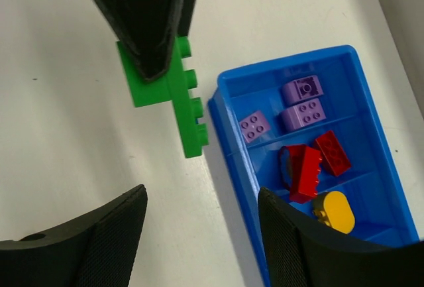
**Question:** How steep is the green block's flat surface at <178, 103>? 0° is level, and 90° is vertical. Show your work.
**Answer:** Normal (right, down, forward): x=0.03, y=0.28, z=-0.96
Up: x=0.20, y=-0.17, z=-0.96
Result: 27°.

